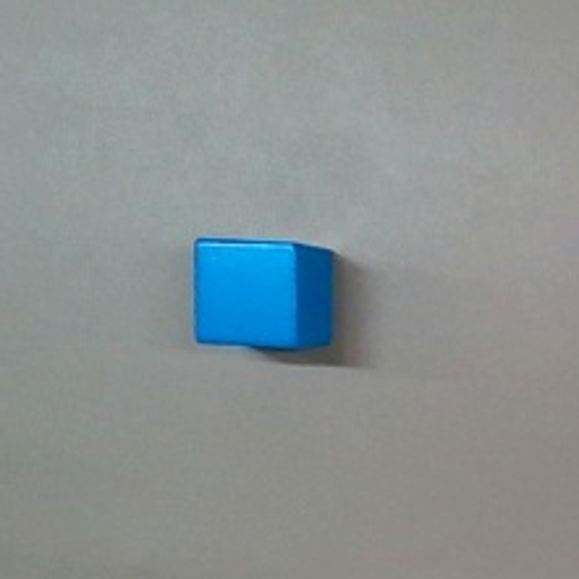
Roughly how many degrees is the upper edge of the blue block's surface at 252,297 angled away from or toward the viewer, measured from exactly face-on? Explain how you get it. Normal (right, down, forward): (-0.32, -0.03, -0.95)
Result: 1 degree away.
